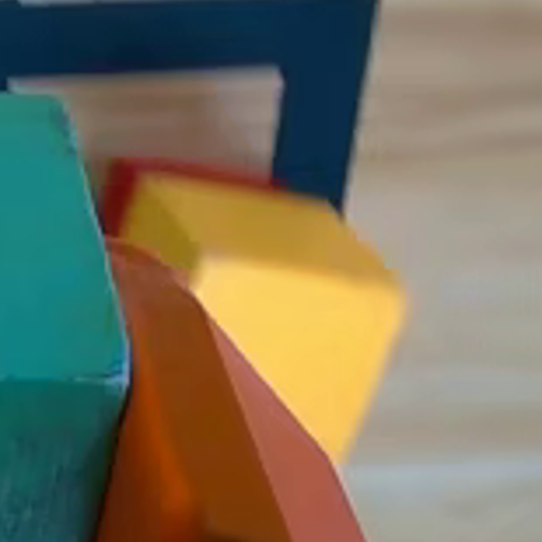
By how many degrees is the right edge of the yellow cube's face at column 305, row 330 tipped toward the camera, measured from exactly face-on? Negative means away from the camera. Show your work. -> Normal (right, down, forward): (0.35, 0.42, -0.83)
Result: -24
